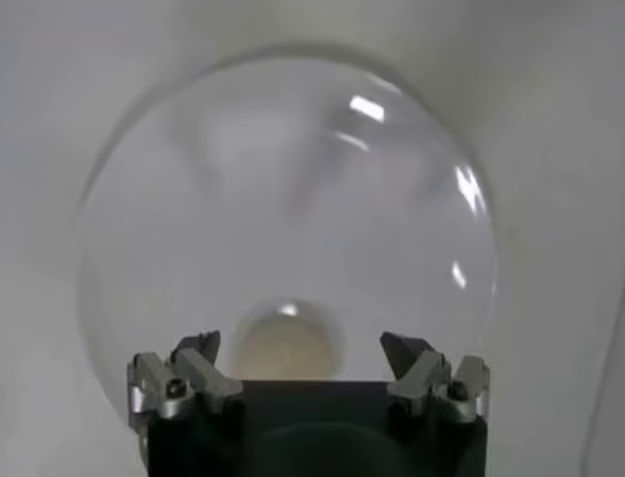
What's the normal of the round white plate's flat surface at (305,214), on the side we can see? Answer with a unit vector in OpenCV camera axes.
[0.21, 0.12, -0.97]
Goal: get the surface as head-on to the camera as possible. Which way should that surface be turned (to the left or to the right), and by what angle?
turn it left by 11 deg
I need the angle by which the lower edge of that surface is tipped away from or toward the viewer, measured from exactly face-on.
away by 4 deg
